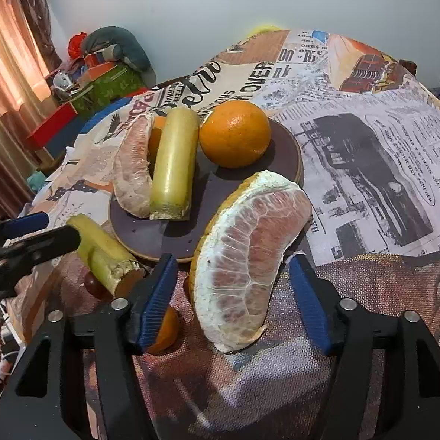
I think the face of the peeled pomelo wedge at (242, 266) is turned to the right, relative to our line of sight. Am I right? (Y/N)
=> Y
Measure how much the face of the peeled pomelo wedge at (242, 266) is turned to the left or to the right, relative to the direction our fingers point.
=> 21° to the right
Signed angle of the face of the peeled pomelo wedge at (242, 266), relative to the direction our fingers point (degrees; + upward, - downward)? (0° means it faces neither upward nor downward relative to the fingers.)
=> 30
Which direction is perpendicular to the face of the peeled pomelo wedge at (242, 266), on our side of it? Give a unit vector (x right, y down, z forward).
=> (0.27, -0.18, -0.95)
